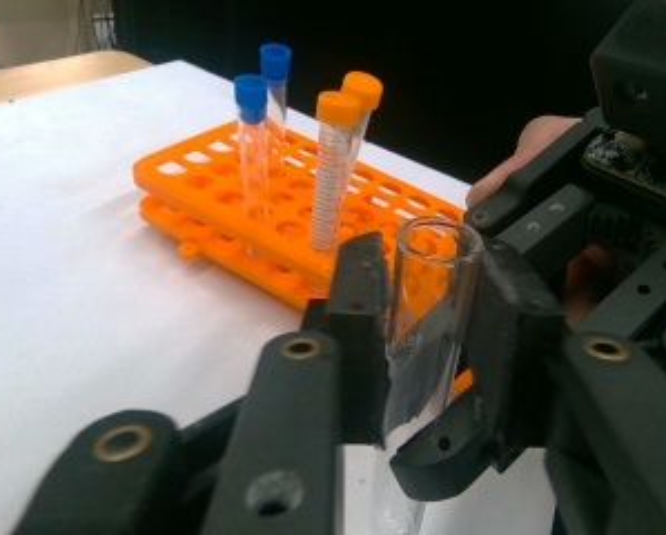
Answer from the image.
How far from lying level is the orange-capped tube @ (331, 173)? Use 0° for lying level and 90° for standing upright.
83 degrees.
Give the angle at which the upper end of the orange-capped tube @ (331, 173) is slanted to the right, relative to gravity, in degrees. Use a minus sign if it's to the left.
-4
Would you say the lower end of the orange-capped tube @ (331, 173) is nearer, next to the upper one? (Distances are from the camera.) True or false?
False.
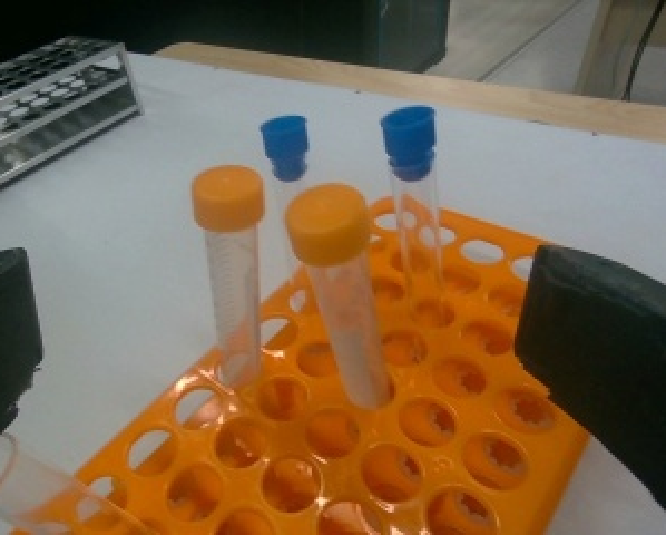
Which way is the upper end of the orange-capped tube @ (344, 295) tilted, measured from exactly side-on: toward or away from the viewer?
Toward the viewer.
